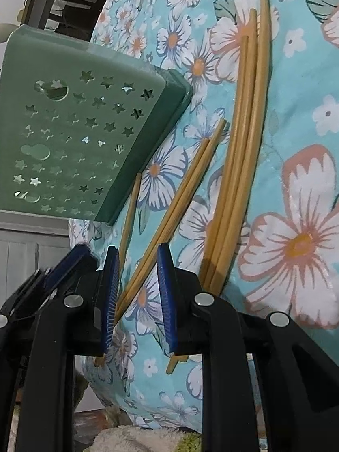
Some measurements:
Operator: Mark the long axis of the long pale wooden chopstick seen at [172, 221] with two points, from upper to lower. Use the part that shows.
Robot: [225, 120] and [114, 320]
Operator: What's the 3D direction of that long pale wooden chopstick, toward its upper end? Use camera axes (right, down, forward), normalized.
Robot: (0.42, -0.77, -0.48)
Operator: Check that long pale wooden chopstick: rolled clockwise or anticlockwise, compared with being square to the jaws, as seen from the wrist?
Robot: clockwise
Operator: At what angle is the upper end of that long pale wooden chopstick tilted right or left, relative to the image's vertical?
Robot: 29 degrees right
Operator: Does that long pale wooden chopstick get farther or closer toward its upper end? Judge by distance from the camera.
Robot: closer
